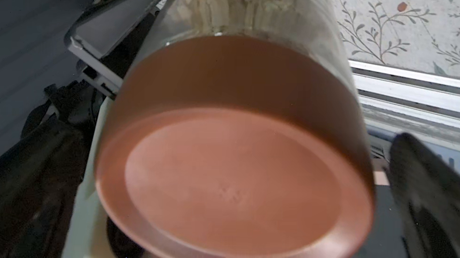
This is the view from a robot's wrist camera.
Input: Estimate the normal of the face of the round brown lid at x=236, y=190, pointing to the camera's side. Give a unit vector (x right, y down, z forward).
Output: (-0.14, 0.77, -0.63)
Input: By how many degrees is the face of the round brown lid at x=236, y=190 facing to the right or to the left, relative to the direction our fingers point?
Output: to the left by 6 deg
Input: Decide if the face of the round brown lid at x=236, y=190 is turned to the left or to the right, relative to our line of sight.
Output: to the left
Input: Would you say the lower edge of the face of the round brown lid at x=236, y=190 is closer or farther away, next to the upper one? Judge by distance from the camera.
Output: farther away
